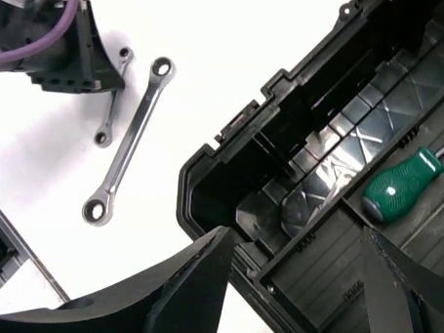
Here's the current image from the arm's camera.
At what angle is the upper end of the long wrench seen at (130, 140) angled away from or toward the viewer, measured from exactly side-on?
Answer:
4° away.
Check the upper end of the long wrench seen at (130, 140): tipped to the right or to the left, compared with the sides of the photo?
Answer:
Right.
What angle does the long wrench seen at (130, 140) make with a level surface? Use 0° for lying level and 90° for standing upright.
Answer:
1°.
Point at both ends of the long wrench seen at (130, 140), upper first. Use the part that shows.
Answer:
(168, 58) and (91, 224)
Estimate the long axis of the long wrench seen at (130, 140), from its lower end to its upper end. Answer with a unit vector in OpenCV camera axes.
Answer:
(0.39, -0.91, 0.09)
